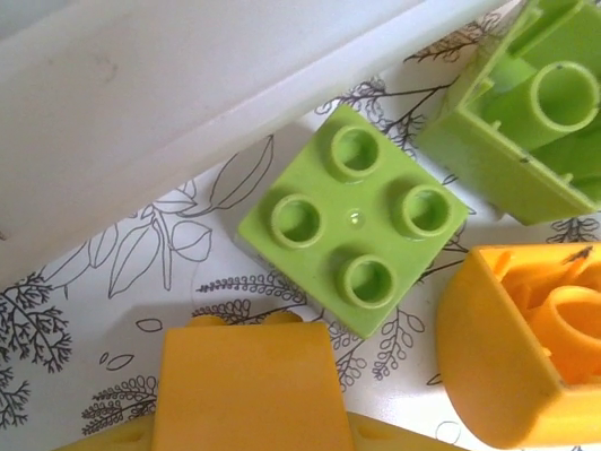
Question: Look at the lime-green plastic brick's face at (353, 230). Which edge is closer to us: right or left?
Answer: left

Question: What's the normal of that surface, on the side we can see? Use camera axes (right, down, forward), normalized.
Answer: (0.13, -0.11, -0.99)

